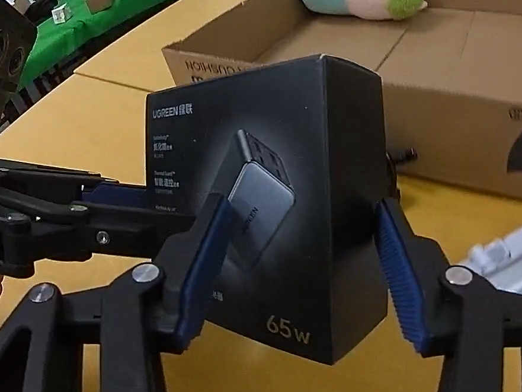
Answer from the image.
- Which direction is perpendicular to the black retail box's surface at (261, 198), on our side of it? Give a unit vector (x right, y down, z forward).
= (-0.68, 0.09, -0.73)
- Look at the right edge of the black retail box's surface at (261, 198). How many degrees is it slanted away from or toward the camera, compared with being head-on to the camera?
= Toward by 43°
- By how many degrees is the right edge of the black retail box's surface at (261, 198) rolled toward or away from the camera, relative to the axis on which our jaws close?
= Toward by 37°
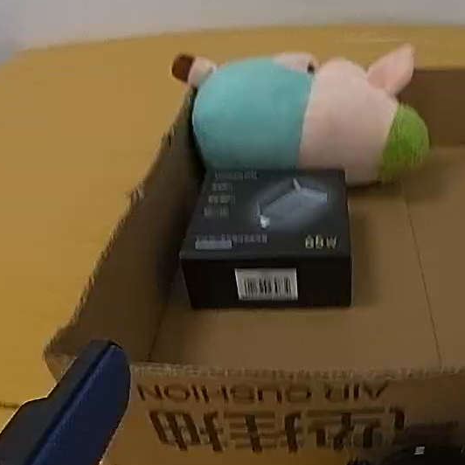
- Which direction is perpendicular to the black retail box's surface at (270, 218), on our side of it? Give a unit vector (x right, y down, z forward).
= (-0.12, -0.79, -0.60)
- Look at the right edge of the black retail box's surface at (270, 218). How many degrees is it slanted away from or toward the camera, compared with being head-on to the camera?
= Toward by 7°
